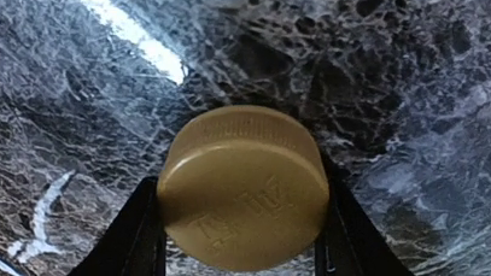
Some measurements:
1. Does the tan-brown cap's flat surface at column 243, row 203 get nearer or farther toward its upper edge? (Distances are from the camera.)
Nearer
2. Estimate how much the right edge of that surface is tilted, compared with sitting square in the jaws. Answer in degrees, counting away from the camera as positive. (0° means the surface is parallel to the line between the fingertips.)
-3
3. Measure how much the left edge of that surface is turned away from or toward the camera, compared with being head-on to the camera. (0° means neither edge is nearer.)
4 degrees away
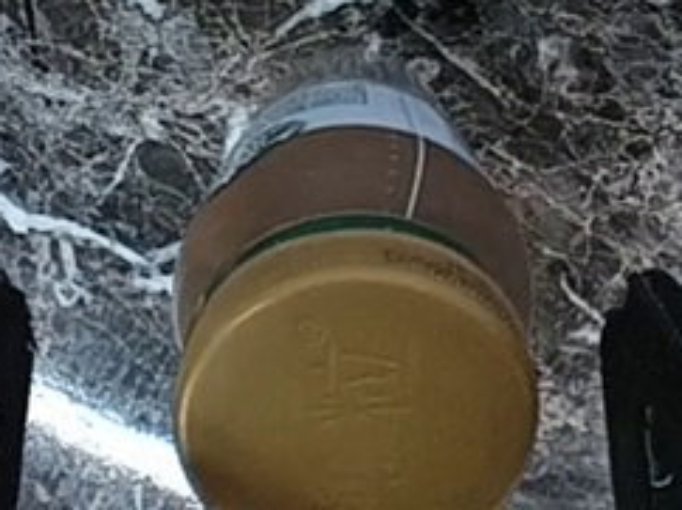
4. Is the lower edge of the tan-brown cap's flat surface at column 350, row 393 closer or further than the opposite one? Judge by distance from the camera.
Further
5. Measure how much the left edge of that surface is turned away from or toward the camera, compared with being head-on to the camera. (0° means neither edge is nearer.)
2 degrees toward
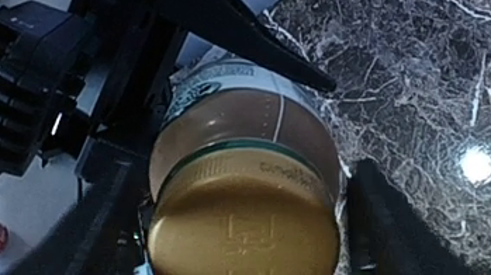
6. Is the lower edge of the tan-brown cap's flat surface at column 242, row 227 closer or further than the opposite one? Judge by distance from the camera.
Further
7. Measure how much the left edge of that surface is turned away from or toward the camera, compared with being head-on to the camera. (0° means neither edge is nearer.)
1 degree toward
